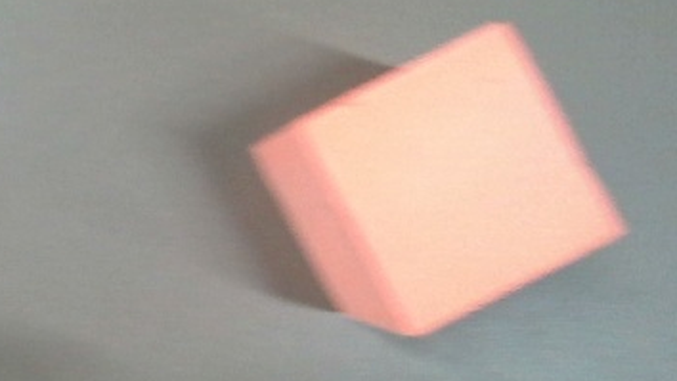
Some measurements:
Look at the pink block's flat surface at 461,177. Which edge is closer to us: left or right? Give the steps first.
Normal (right, down, forward): (0.28, -0.08, -0.96)
Result: Left.
